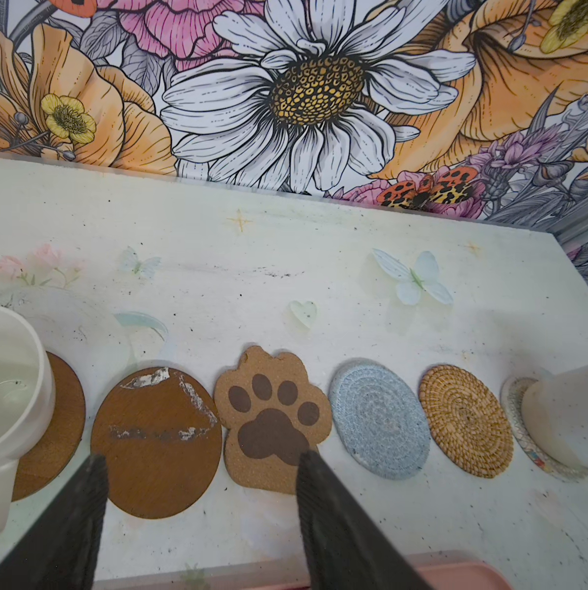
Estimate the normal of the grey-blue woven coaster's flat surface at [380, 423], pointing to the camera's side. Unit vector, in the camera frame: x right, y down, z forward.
x=0.42, y=-0.49, z=-0.77
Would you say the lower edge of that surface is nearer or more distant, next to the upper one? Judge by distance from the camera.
nearer
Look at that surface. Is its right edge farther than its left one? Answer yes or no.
yes
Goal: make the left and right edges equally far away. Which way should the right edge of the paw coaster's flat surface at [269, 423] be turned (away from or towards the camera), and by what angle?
turn it towards the camera by 23 degrees
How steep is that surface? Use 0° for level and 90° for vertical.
0 degrees
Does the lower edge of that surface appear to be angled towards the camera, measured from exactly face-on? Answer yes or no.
yes
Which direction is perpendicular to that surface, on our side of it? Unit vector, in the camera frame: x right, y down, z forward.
x=0.43, y=-0.48, z=-0.76
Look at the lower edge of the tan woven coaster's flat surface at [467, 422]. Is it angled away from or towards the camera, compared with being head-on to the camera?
towards
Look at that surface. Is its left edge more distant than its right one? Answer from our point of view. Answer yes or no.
no
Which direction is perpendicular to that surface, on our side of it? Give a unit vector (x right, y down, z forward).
x=0.43, y=-0.49, z=-0.76
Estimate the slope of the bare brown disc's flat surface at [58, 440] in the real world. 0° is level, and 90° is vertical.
1 degree
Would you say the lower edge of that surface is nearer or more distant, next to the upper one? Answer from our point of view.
nearer
